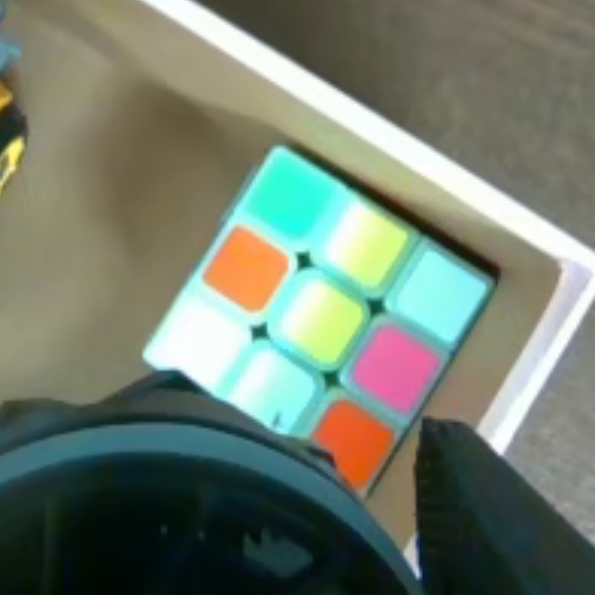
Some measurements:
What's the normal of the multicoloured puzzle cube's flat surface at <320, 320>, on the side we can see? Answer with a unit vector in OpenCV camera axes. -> x=0.11, y=0.04, z=-0.99
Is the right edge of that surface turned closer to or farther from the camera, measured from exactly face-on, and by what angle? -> 7 degrees farther from the camera.
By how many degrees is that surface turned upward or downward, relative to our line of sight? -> 3 degrees downward.
